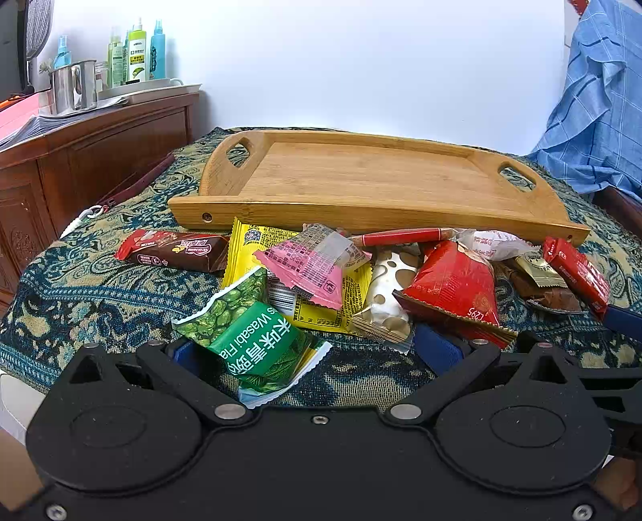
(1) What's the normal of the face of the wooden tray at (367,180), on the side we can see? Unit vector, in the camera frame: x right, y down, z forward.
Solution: x=0.04, y=-0.81, z=-0.58
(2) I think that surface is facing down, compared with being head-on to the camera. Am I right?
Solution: no
